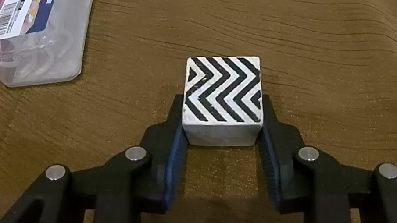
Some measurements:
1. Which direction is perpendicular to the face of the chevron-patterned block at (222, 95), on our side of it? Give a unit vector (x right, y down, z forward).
[-0.09, -0.39, -0.92]
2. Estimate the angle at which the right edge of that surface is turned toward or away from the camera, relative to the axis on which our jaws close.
toward the camera by 1°
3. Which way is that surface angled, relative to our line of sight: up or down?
up
